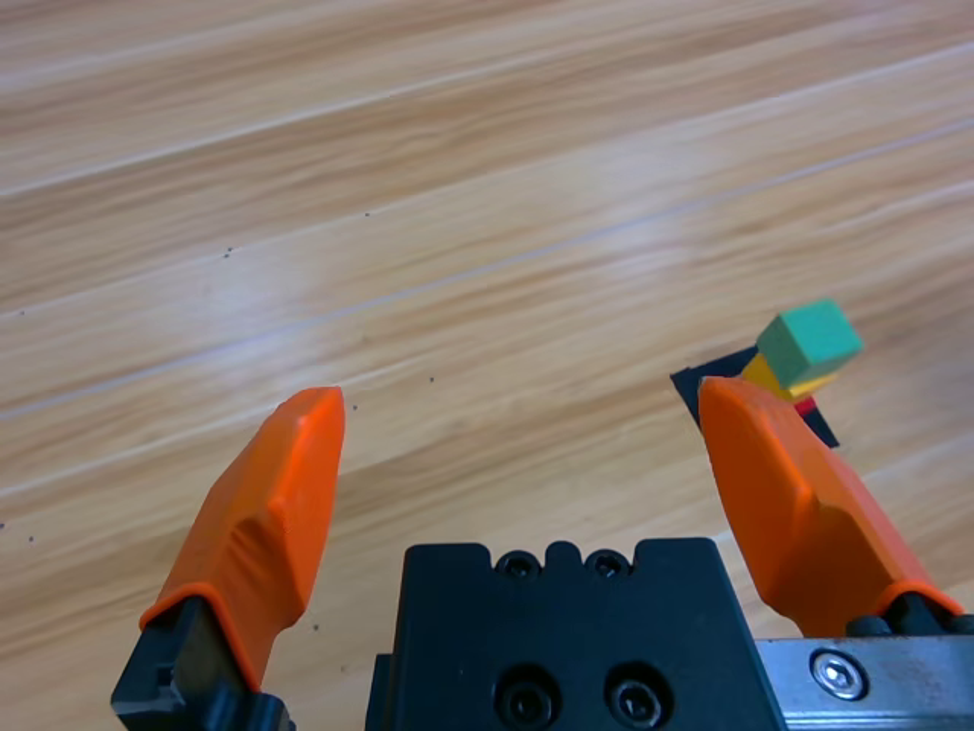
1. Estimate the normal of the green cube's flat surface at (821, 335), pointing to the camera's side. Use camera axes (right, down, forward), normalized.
[-0.05, -0.46, -0.89]
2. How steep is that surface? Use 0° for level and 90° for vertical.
3°
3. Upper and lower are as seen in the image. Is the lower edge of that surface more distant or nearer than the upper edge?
nearer
